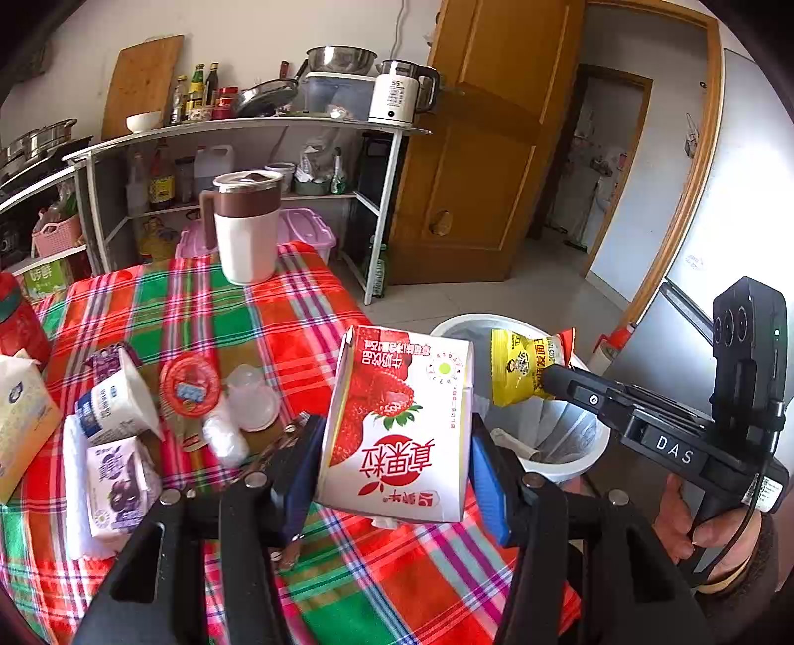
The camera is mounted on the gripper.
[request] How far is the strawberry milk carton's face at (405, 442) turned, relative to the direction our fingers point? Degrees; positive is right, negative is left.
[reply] 4
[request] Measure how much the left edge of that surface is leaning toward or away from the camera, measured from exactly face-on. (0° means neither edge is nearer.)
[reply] 6° toward
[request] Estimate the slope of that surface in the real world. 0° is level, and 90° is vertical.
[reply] 20°
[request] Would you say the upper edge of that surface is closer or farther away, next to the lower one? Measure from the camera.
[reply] Farther away
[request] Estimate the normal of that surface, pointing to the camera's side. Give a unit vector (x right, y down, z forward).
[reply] (0.07, -0.55, -0.83)
